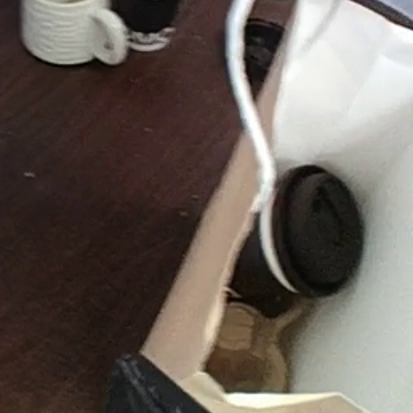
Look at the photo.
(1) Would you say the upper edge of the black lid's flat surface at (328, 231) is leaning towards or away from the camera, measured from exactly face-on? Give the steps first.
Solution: Normal (right, down, forward): x=0.54, y=-0.24, z=-0.81
Result: away
